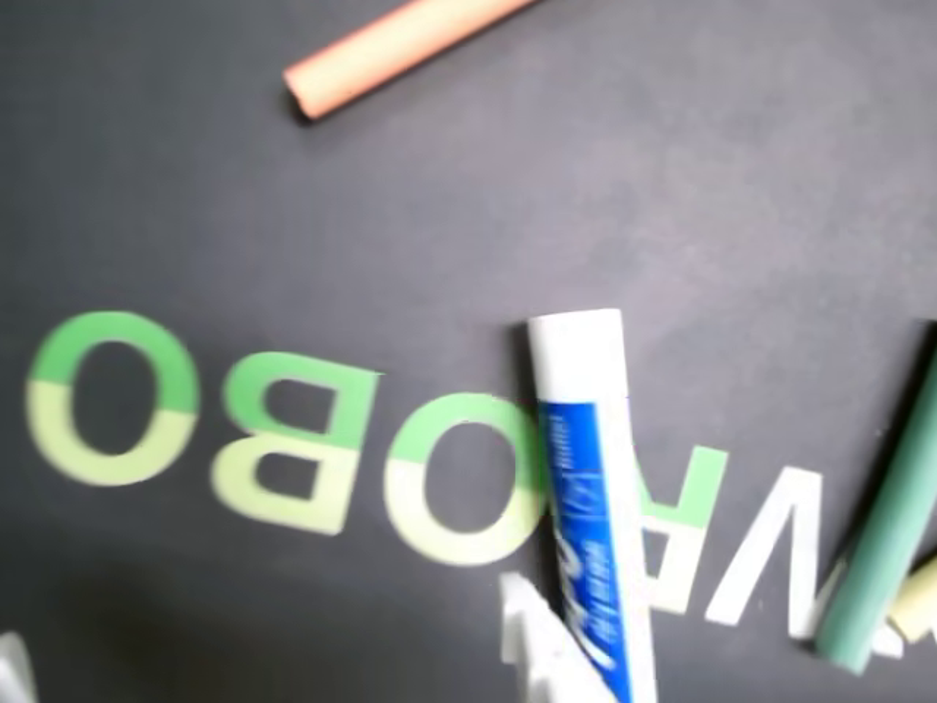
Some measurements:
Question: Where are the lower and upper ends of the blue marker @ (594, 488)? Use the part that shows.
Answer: (618, 702) and (574, 312)

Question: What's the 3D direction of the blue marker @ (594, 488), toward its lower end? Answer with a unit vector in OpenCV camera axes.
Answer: x=0.13, y=0.99, z=0.08

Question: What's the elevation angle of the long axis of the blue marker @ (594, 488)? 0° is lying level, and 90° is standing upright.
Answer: 1 deg.

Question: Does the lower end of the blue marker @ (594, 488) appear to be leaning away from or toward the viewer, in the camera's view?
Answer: Away from the viewer.

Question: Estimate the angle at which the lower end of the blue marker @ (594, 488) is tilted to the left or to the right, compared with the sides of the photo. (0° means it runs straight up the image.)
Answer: To the right by 6 deg.

